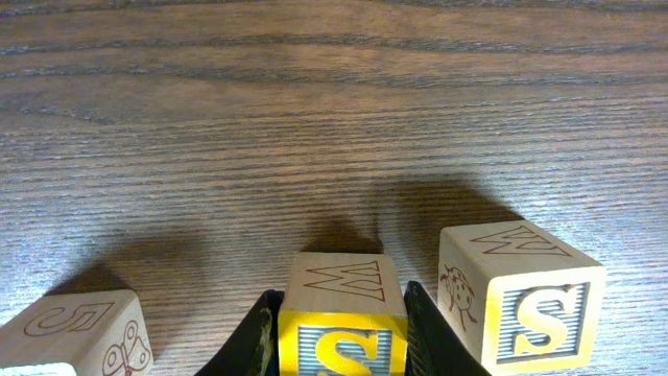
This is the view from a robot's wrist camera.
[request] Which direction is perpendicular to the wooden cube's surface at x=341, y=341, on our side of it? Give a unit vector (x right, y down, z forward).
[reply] (0.00, 0.27, -0.96)
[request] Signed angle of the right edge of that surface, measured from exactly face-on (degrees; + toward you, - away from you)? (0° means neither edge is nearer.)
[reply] -1
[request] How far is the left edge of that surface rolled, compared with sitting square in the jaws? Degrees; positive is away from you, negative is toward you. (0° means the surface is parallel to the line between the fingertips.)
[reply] 0
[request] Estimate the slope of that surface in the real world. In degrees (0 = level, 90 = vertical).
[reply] 4°.
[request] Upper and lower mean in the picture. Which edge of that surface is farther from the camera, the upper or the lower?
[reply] Lower.
